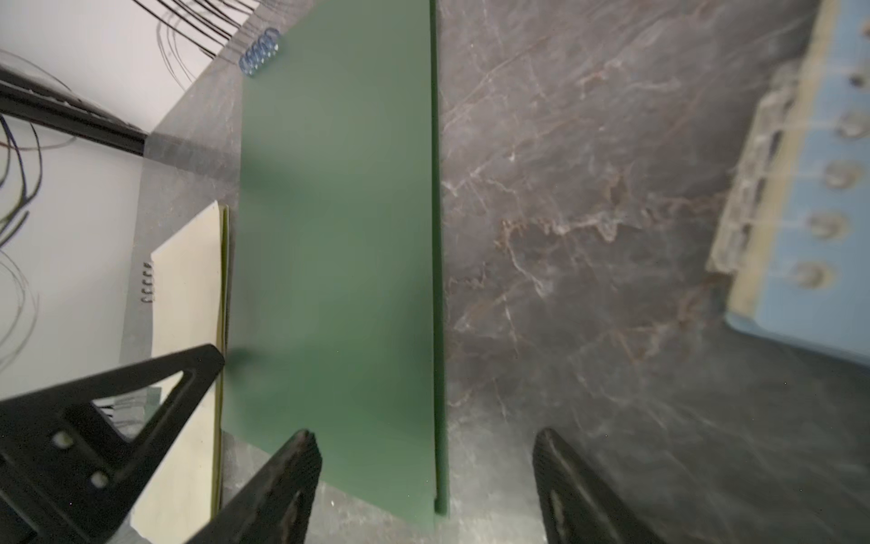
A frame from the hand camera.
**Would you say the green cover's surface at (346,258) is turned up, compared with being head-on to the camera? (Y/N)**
Y

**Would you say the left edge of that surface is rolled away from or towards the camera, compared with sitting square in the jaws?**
away

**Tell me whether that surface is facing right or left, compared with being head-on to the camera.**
left

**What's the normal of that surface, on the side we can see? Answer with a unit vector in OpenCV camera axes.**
x=-0.56, y=-0.10, z=-0.82

